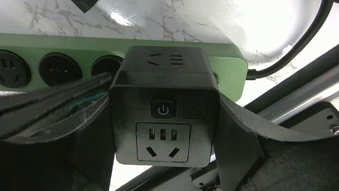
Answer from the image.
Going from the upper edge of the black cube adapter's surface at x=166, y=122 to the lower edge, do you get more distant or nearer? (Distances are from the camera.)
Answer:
More distant.
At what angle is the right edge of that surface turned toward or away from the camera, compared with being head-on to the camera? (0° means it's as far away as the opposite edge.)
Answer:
1° toward the camera.
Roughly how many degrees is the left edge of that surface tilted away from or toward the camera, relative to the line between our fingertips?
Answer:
1° away from the camera.
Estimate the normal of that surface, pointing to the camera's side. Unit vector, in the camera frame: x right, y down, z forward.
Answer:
x=0.00, y=0.54, z=-0.84
